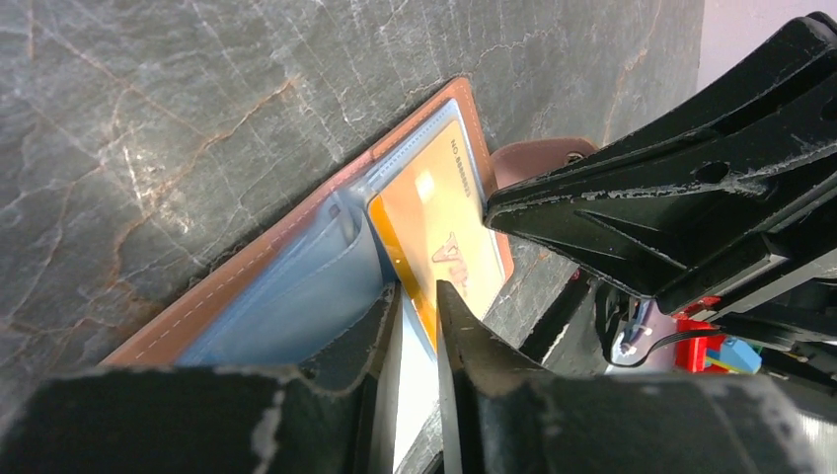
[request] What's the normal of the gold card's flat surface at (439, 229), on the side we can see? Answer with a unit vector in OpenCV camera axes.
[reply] (0.74, 0.14, -0.65)
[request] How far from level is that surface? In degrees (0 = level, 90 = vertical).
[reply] 1°.
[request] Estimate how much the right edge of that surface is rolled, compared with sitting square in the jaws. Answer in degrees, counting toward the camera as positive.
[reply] -49
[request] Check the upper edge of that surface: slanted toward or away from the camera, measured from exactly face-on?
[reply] Toward.
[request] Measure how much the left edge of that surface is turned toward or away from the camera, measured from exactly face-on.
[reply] 51° toward.
